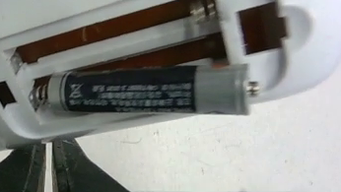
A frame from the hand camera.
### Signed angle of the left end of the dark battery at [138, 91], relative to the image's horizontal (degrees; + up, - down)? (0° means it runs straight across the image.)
-2

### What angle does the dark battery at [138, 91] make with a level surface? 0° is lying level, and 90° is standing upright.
47°

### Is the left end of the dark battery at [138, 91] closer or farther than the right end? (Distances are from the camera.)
farther

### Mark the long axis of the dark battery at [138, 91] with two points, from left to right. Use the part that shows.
[31, 95] and [257, 87]

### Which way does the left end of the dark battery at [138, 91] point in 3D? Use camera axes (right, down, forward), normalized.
[-0.97, 0.04, 0.26]

